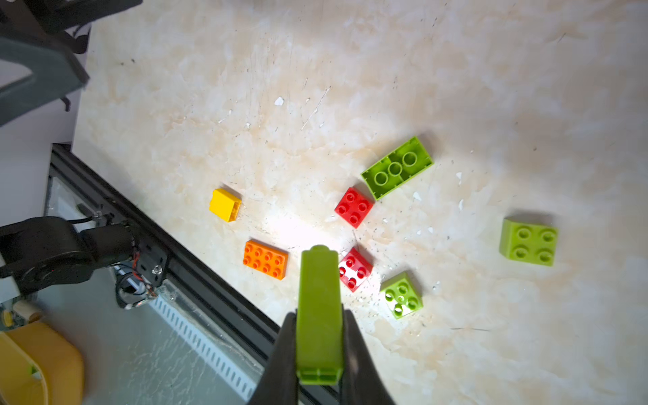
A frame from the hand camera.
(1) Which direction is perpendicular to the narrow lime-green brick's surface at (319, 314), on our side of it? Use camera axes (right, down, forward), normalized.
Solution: [0.05, -0.67, -0.74]
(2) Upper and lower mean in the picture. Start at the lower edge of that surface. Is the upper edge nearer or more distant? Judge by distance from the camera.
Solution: more distant
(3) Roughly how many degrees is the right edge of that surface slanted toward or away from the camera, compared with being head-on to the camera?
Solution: away from the camera by 2°
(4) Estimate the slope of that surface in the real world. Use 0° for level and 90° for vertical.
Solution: 52°
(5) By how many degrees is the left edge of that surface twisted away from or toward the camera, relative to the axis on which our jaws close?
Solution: toward the camera by 2°
